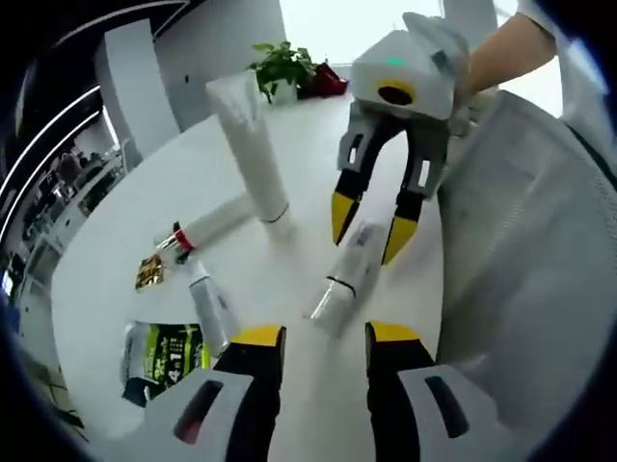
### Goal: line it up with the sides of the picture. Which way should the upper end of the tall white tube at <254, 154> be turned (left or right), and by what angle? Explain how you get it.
Ends: upper <230, 74>; lower <282, 234>
Result: turn it 18° right

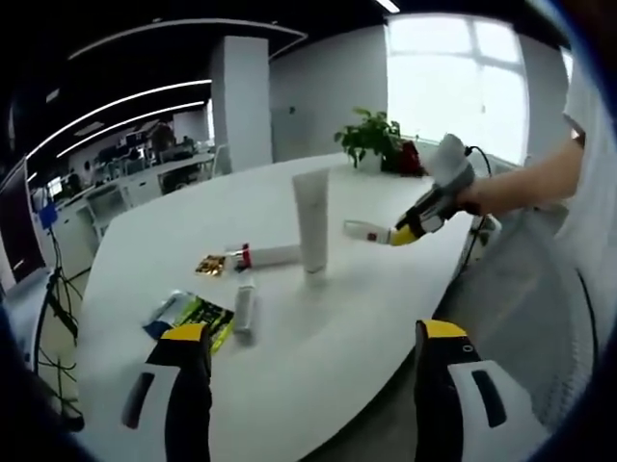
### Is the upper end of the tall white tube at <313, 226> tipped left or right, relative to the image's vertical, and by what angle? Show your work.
Ends: upper <309, 170>; lower <317, 283>
Result: 4° left

